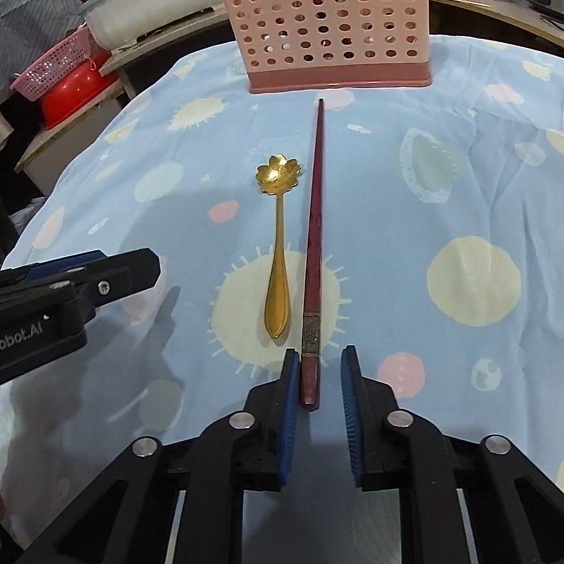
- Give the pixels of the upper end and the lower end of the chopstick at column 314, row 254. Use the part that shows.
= column 321, row 98 and column 308, row 410
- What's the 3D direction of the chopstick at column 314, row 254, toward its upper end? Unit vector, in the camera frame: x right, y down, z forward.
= (0.08, -0.85, 0.53)
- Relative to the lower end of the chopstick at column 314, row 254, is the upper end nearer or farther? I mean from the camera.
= Farther.
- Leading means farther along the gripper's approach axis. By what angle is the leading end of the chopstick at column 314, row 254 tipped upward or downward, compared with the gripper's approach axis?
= 43 degrees up.
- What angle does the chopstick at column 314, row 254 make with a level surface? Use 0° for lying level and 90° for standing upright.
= 0 degrees.
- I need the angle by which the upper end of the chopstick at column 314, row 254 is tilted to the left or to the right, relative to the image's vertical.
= 2 degrees right.
